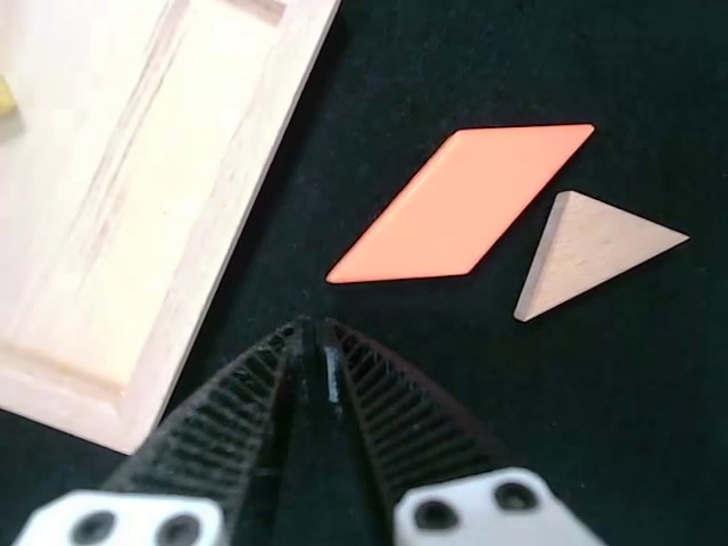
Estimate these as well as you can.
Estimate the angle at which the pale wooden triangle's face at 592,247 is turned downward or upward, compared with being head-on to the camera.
4 degrees down
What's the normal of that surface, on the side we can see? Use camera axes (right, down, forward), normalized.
[0.05, 0.10, -0.99]
